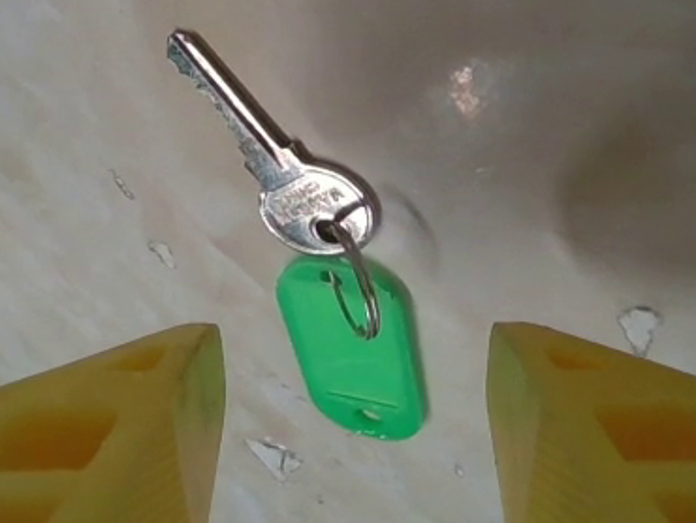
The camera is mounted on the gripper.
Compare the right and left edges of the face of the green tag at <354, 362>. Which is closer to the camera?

The right edge

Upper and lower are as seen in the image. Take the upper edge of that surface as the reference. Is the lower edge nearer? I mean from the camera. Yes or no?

No

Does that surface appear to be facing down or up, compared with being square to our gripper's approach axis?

Down

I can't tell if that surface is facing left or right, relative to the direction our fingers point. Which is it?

Left

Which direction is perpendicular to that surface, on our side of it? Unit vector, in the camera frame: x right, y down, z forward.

x=-0.32, y=0.72, z=-0.62

